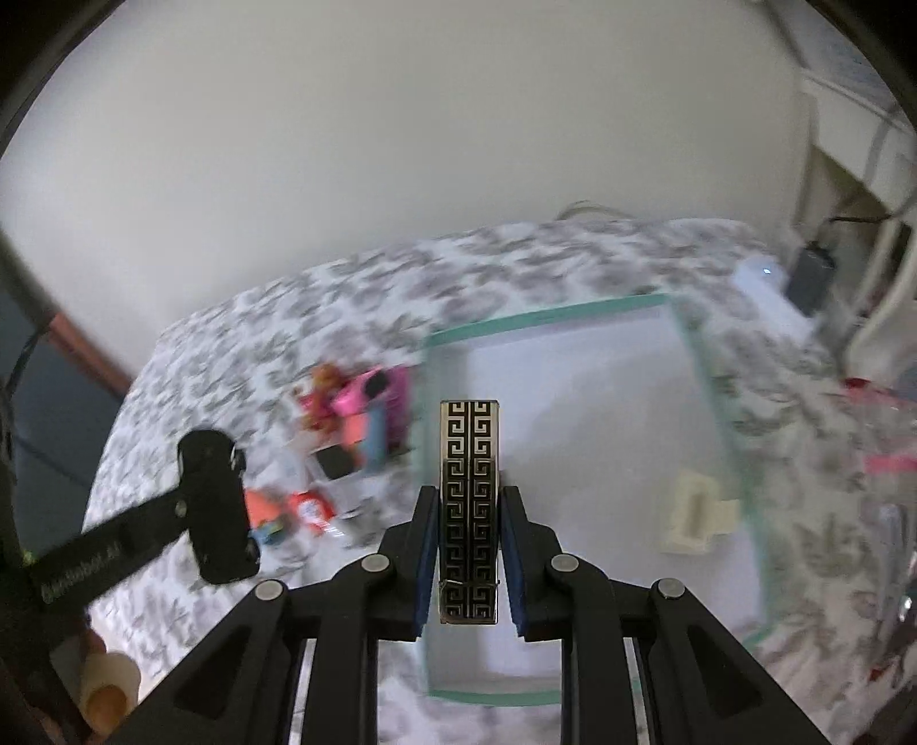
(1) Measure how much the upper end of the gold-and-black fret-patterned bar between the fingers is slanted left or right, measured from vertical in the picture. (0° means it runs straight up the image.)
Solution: right by 1 degree
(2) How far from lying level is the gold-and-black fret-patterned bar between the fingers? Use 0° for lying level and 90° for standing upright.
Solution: 20 degrees
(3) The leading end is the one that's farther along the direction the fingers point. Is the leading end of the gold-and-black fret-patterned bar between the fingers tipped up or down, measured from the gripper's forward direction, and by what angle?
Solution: up by 65 degrees
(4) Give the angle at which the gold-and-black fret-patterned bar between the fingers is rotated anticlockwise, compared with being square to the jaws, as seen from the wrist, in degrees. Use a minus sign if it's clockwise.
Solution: -1
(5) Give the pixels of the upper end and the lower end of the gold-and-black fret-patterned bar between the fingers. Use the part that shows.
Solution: <470, 400> and <466, 623>
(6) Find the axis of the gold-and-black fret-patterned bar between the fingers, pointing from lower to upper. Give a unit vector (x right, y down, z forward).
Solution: x=0.02, y=-0.96, z=0.27
